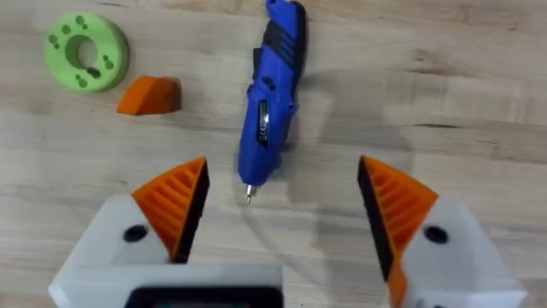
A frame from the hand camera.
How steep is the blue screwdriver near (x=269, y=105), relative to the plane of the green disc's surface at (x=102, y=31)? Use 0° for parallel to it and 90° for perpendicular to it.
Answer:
3 degrees
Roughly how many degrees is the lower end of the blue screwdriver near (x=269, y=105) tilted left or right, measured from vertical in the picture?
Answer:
left by 12 degrees
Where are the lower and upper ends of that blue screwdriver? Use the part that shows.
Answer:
(x=249, y=202) and (x=291, y=0)
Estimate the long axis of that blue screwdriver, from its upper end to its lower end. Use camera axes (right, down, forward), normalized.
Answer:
[-0.21, 0.97, 0.11]
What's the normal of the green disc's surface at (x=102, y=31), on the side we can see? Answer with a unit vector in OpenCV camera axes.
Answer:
[-0.05, 0.15, -0.99]
